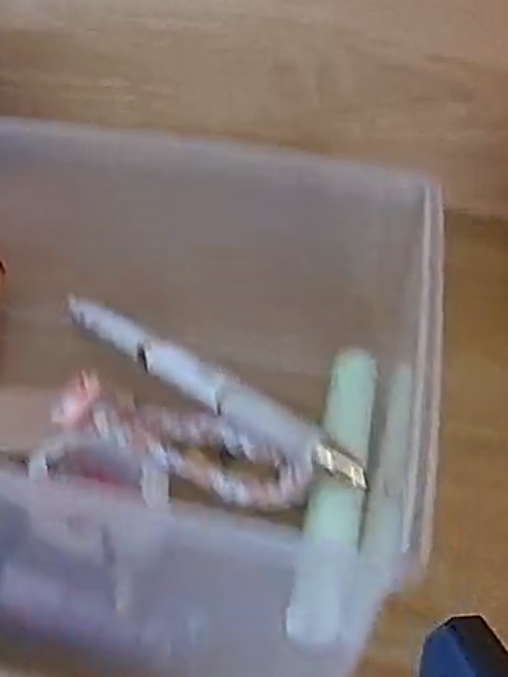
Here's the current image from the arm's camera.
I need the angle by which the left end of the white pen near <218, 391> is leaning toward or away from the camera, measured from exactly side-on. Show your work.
Ends: left <66, 304>; right <369, 479>
Axis, right to left (right, down, forward): x=-0.69, y=-0.34, z=0.64
Result: 42 degrees away.

